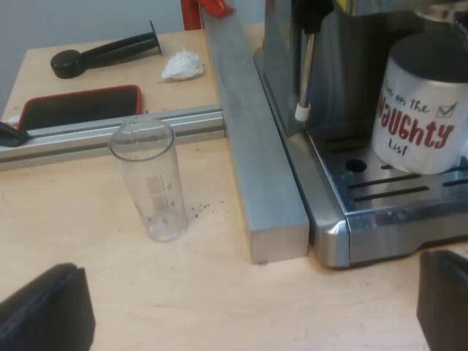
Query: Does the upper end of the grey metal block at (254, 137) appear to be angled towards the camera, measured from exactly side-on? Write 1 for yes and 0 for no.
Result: 0
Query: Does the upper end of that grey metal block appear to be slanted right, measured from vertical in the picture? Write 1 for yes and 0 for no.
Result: 0
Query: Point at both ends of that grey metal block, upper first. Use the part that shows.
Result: (219, 5) and (287, 260)
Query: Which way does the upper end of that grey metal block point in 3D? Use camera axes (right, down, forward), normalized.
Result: x=-0.14, y=-0.69, z=0.71
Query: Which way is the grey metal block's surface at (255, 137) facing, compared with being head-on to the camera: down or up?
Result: Up.
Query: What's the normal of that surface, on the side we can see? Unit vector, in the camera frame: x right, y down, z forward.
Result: x=-0.09, y=-0.70, z=-0.71
